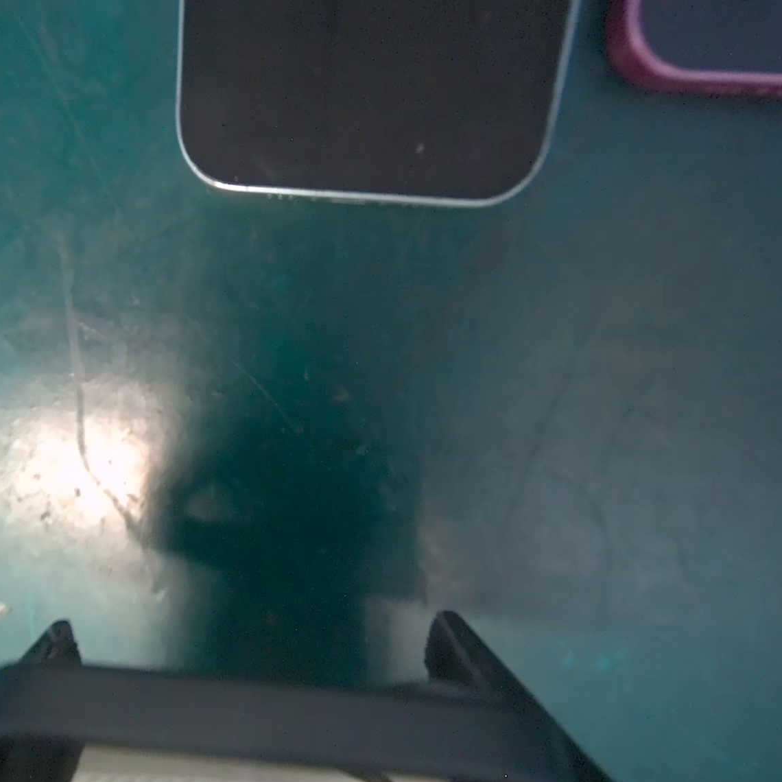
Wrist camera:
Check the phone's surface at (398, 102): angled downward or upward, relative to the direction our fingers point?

up

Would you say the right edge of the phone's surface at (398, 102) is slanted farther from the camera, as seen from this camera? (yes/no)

yes

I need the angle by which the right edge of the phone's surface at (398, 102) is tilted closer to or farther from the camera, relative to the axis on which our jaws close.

7 deg closer

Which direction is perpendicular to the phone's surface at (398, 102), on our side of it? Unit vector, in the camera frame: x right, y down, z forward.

[0.19, 0.24, -0.95]

